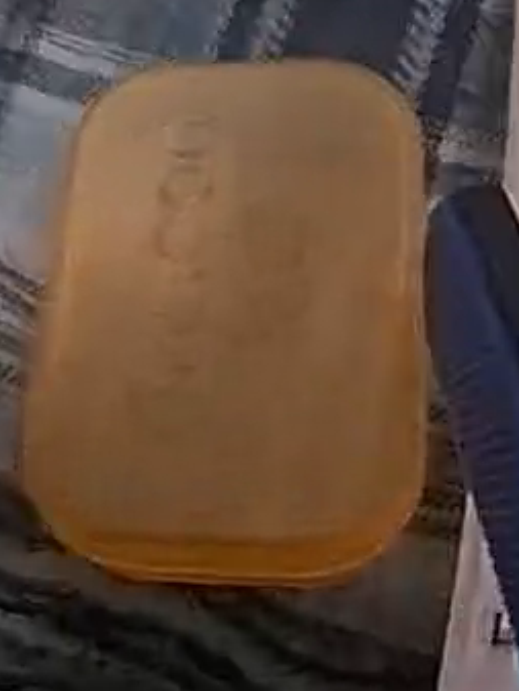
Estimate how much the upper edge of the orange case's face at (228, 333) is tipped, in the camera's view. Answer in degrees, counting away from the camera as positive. 9
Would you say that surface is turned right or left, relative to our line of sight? left
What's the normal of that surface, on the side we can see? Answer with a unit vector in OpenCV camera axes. (-0.14, -0.15, -0.98)
